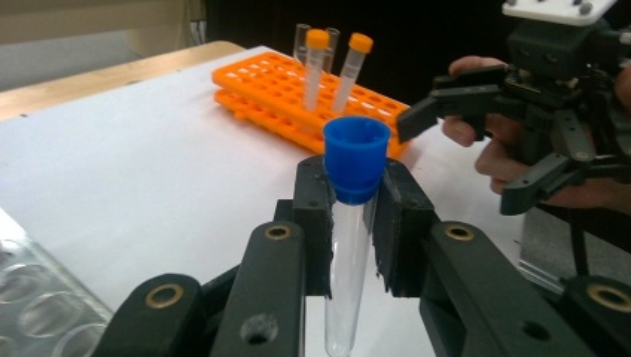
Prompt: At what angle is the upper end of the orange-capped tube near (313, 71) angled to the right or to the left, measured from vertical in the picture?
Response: 7 deg to the right

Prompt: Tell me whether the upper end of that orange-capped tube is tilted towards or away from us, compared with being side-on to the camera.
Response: Towards us

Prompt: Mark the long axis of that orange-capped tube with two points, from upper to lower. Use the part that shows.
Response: (318, 29) and (308, 110)

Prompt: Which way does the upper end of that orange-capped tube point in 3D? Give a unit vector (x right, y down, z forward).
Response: (0.11, -0.70, -0.71)

